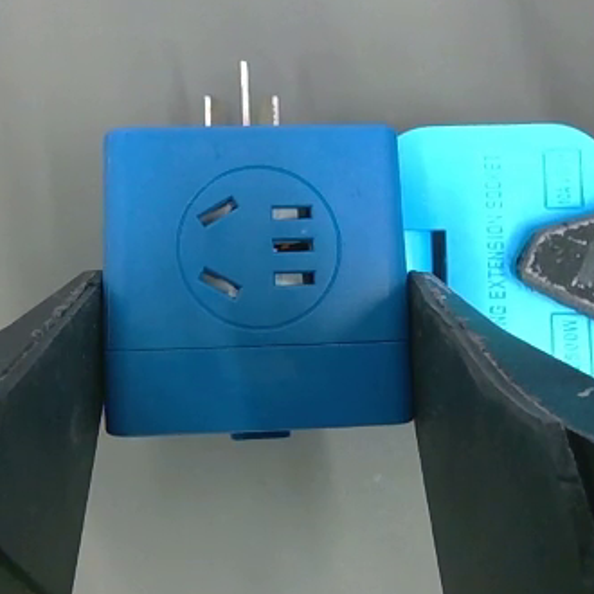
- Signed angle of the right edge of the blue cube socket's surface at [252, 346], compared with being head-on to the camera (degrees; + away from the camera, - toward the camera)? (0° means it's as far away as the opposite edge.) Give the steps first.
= Normal (right, down, forward): [0.11, -0.03, -0.99]
Result: 3
